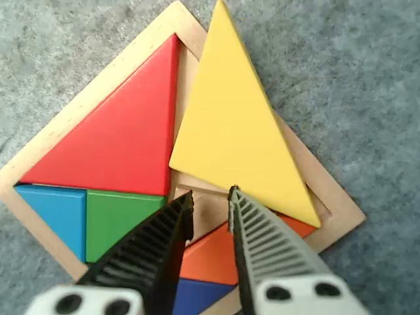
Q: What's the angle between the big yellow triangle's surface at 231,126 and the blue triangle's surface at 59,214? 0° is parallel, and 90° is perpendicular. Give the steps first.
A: Normal (right, down, forward): [-0.18, 0.18, -0.97]
Other normal: [-0.13, 0.17, -0.98]
Result: 3 degrees.
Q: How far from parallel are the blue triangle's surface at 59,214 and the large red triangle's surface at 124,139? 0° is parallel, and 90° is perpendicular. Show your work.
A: Normal (right, down, forward): [-0.13, 0.17, -0.98]
Other normal: [-0.11, 0.12, -0.99]
Result: 3 degrees.
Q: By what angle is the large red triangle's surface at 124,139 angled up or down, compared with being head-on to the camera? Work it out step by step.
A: Normal (right, down, forward): [-0.11, 0.12, -0.99]
Result: 4 degrees down.
